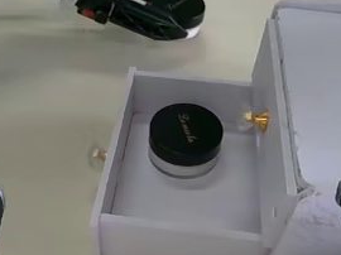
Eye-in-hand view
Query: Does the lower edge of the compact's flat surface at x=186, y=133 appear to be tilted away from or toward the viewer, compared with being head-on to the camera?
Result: Toward.
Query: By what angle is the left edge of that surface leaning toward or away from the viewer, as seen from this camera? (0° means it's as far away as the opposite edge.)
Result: Toward by 5°.
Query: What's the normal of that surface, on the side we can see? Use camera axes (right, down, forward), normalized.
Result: x=0.04, y=-0.71, z=-0.70
